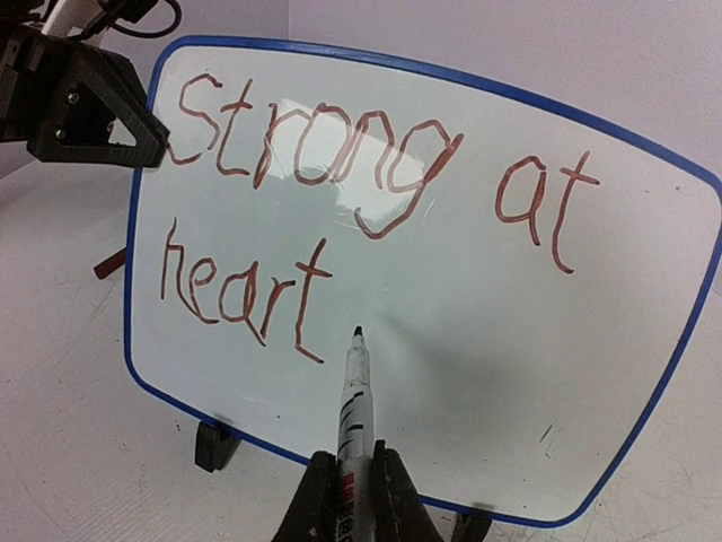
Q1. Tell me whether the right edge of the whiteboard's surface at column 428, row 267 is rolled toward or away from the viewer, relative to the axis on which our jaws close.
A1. toward

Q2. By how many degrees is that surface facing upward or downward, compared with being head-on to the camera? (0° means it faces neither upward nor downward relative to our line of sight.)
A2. down by 12°

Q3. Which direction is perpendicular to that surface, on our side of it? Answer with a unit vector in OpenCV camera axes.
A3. (-0.21, 0.22, -0.95)

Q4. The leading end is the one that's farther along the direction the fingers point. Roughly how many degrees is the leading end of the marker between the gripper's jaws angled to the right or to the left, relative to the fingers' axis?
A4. right by 1°

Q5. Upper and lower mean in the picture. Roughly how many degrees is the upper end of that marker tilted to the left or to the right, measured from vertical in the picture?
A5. right by 1°

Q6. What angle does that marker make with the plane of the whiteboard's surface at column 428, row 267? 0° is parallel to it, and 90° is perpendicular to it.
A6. 76°

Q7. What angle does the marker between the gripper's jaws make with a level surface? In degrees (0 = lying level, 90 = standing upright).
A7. 26°

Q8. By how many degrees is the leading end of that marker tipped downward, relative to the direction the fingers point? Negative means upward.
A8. 5

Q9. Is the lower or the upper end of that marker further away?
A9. upper

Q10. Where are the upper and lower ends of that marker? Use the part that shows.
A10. column 358, row 326 and column 354, row 541

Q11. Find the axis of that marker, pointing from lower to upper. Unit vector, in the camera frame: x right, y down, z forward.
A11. (0.00, -0.35, 0.94)

